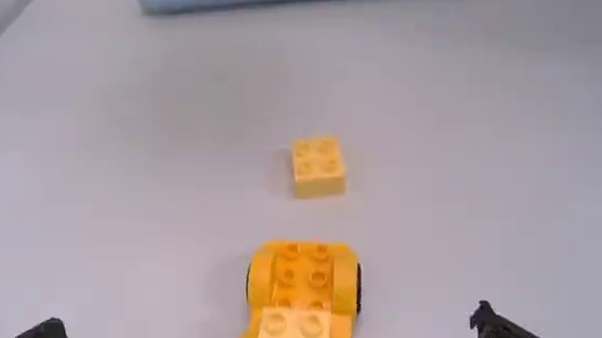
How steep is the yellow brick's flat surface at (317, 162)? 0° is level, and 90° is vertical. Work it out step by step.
Normal (right, down, forward): (-0.13, -0.68, -0.72)
Up: (-0.08, -0.65, -0.75)
Result: 4°.
